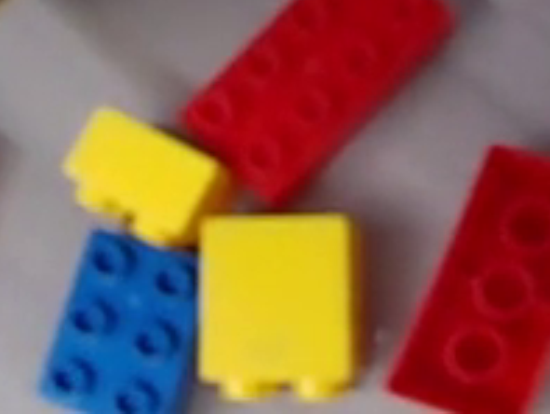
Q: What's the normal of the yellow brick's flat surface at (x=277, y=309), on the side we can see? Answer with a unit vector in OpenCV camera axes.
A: [-0.22, -0.14, -0.97]
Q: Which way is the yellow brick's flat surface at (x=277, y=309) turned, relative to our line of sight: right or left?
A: left
